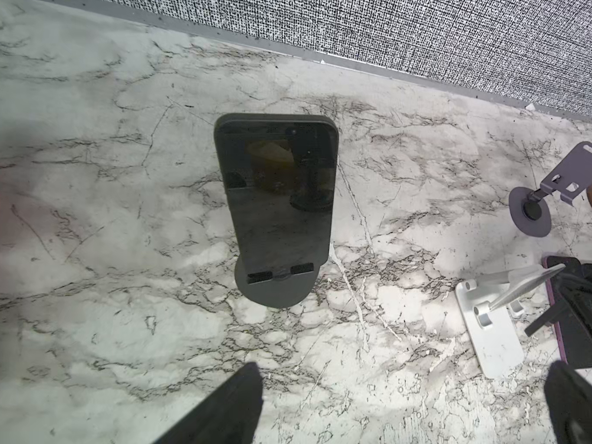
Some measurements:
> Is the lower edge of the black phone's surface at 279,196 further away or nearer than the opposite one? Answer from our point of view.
Further away.
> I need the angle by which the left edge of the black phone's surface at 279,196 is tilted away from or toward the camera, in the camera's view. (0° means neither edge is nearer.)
Toward by 7 degrees.
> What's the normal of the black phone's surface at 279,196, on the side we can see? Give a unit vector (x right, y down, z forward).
[0.14, 0.74, -0.66]
